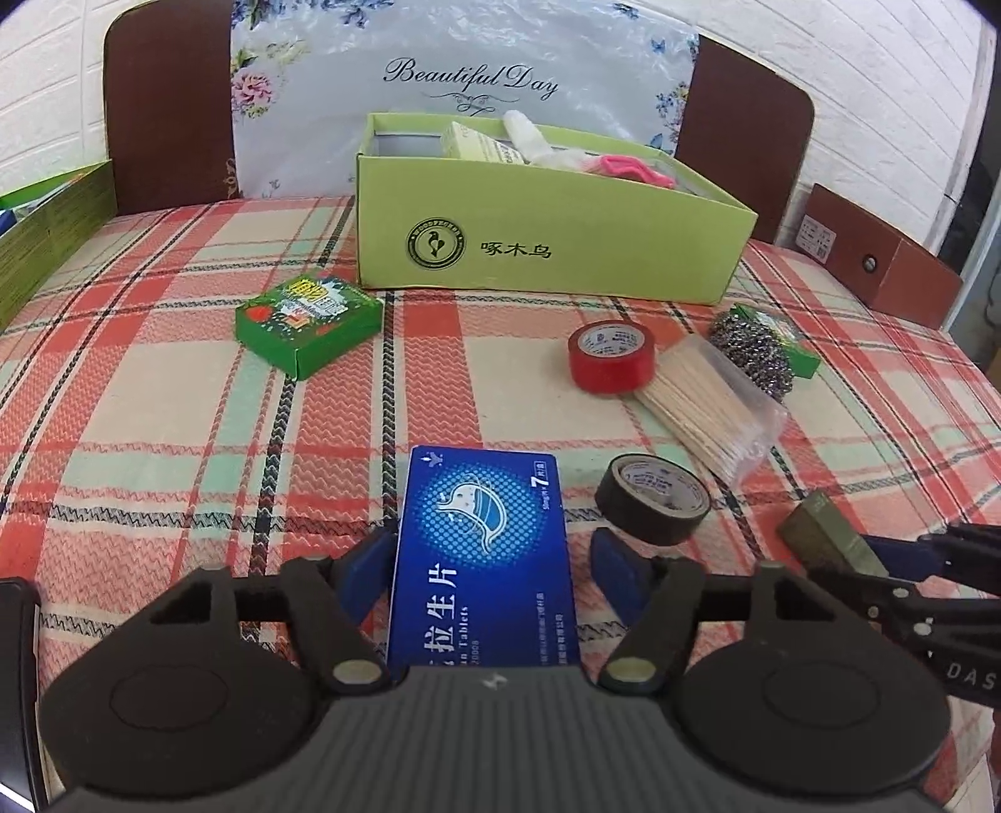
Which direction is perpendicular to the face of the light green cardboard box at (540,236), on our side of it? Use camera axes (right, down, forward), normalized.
(0.19, 0.72, -0.67)
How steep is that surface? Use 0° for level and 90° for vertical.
88 degrees
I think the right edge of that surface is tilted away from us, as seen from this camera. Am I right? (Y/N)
Y
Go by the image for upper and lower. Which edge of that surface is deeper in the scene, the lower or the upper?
lower
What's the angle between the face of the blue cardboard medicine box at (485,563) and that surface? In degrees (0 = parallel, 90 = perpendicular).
86 degrees
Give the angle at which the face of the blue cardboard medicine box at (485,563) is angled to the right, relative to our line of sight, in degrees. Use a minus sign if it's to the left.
7
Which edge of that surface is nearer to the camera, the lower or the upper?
lower
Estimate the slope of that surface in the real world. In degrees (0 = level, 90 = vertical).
2 degrees
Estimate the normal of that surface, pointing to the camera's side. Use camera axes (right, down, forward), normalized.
(0.13, -0.74, -0.66)
